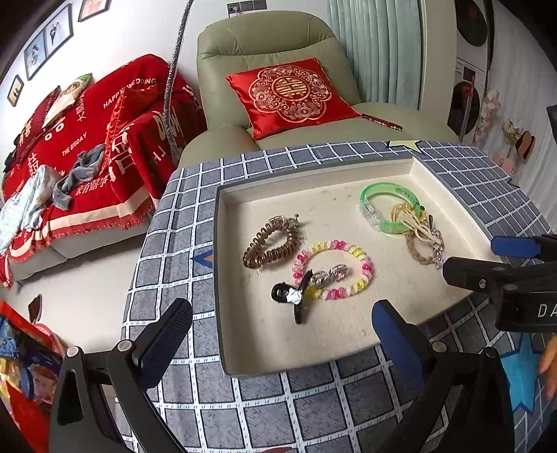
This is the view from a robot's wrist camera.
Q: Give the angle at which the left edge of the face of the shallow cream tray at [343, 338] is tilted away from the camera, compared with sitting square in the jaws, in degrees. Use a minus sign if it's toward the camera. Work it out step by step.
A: Normal (right, down, forward): (-0.12, -0.68, -0.73)
Line between the fingertips: (1.00, 0.01, 0.00)
Result: 7
